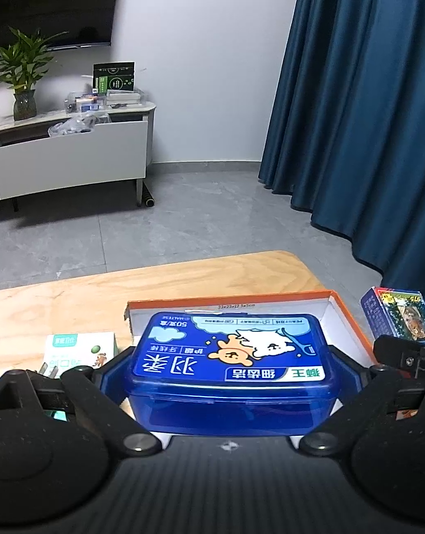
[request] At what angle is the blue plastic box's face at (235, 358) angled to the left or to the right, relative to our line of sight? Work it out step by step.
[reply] Normal (right, down, forward): [-0.03, -0.89, -0.45]
Result: 0 degrees.
